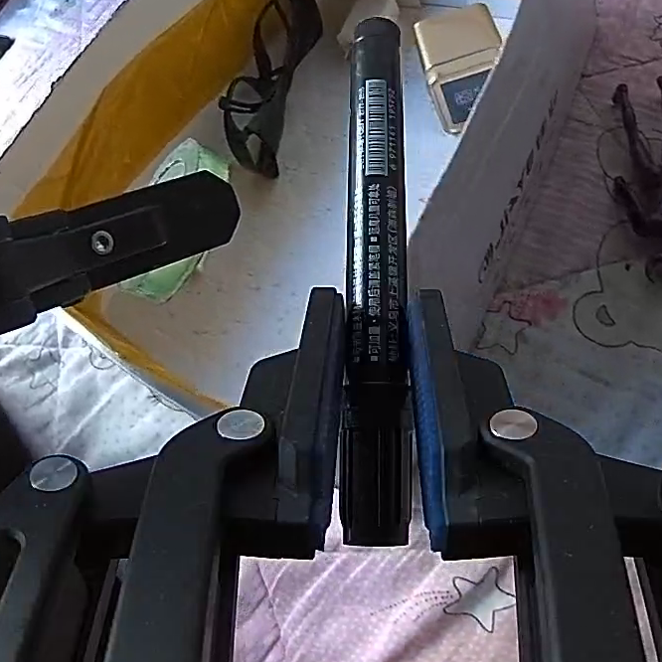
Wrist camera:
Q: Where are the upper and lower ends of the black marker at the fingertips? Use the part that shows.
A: column 377, row 18 and column 374, row 545
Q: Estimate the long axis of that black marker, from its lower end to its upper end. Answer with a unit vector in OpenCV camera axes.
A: x=0.04, y=-0.96, z=0.29
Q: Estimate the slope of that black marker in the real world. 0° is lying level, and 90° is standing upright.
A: 4°
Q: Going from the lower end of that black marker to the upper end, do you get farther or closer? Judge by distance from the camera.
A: farther
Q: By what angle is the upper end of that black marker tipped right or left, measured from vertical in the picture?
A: 0°
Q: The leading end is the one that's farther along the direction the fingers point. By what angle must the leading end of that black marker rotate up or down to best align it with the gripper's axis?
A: turn it down by 41°
